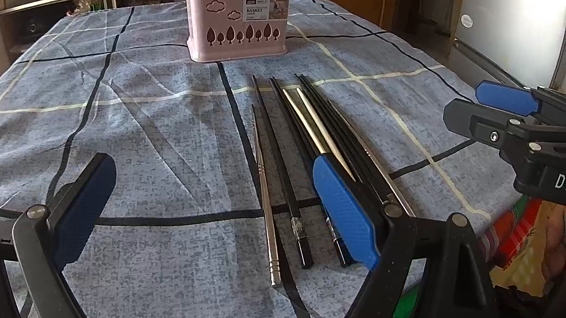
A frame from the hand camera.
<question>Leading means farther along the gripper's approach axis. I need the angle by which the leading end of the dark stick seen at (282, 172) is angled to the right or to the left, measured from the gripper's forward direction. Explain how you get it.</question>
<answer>Ends: upper (252, 76); lower (309, 267)
Axis, lower to upper (right, down, forward): x=-0.24, y=-0.73, z=0.64
Fingers: x=-0.24, y=-0.53, z=0.82
Result: 2 degrees left</answer>
